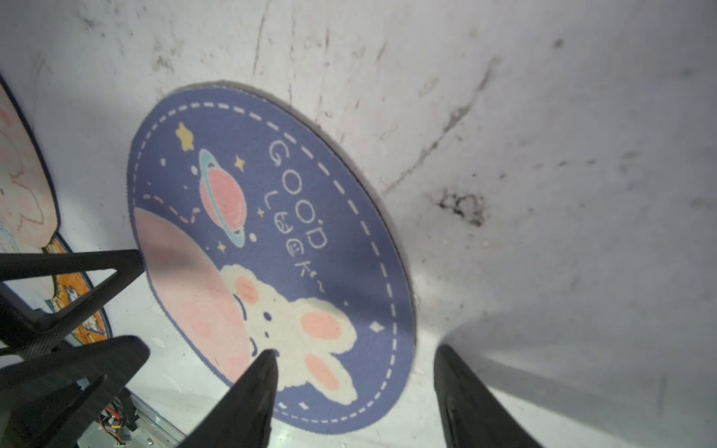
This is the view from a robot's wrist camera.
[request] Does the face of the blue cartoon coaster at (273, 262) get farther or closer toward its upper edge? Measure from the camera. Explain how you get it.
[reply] Normal (right, down, forward): [-0.39, 0.37, -0.85]
Result: closer
